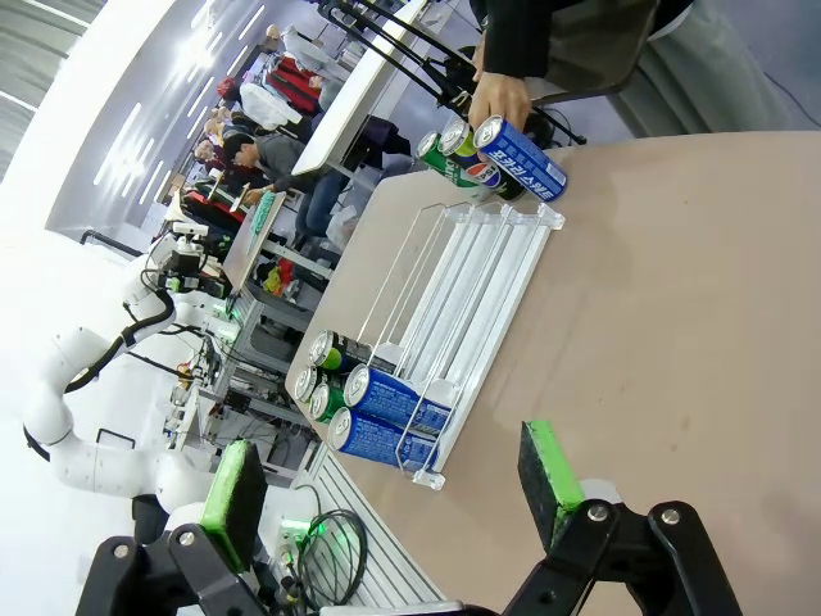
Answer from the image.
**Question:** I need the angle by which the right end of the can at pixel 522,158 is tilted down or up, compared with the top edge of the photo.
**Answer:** 39° down

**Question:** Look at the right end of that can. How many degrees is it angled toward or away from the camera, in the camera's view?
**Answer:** 30° away

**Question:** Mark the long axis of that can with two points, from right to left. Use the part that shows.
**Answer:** 562,192 and 480,126

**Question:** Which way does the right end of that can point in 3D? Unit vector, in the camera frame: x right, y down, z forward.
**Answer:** (0.79, 0.39, 0.47)

